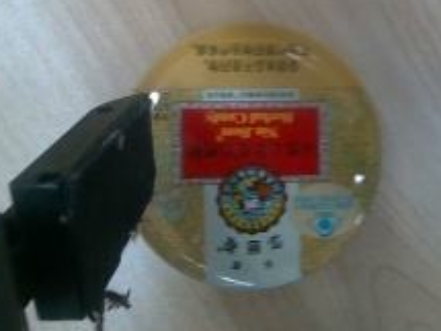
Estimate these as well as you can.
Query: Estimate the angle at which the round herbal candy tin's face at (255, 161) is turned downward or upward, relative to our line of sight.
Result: down by 6 deg
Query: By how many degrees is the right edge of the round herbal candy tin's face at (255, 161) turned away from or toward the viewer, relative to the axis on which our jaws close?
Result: away by 5 deg
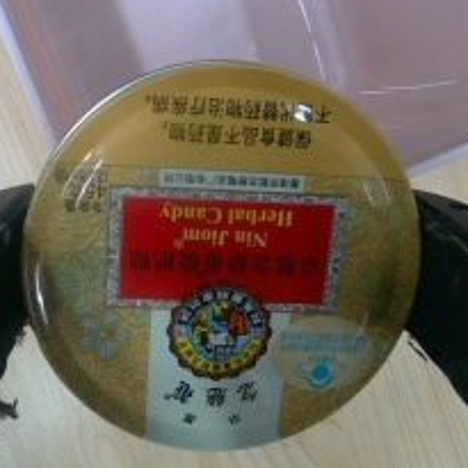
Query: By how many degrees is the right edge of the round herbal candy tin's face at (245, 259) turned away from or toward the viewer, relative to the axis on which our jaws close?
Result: away by 2 deg
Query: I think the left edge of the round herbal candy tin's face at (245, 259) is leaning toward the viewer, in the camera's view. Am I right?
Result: yes
